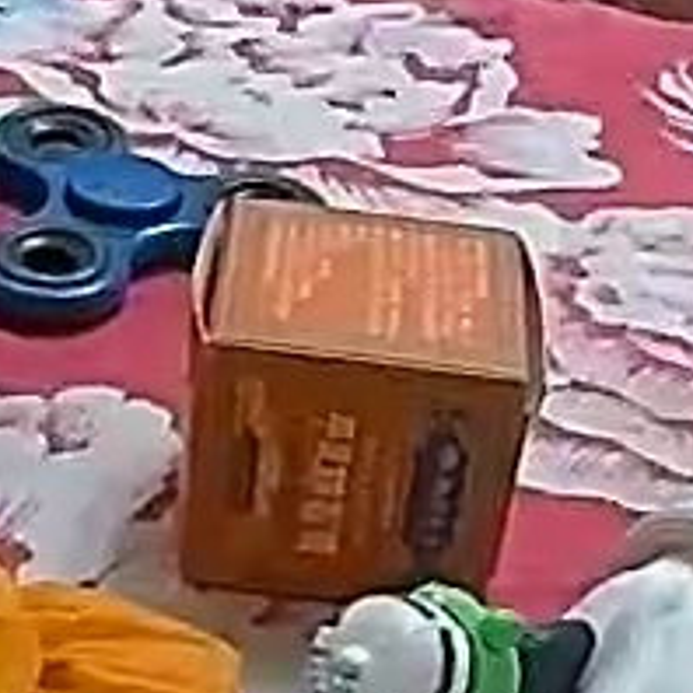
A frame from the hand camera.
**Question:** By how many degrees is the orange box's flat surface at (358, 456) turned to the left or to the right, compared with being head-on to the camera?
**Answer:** To the left by 2 degrees

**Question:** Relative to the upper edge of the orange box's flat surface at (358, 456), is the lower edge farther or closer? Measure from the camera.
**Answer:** Farther

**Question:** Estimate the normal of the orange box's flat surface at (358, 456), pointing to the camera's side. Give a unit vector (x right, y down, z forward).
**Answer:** (-0.04, 0.49, -0.87)

